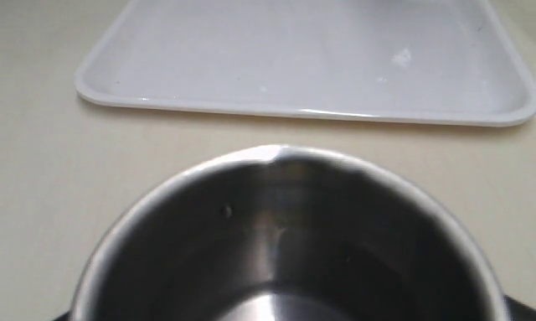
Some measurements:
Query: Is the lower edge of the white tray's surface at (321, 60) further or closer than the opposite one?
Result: Closer
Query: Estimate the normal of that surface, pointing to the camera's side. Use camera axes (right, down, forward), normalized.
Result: (0.01, -0.71, -0.70)
